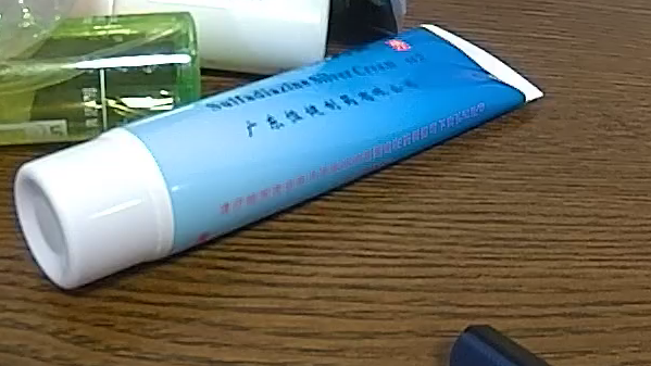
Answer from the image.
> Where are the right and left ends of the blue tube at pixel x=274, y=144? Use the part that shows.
x=524, y=45 and x=24, y=241
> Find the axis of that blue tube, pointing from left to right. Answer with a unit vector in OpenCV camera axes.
(0.69, -0.31, 0.65)
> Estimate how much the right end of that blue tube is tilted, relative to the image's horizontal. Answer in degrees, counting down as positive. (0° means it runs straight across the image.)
-21
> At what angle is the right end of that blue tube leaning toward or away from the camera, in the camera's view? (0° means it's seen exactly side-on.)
Away by 44 degrees
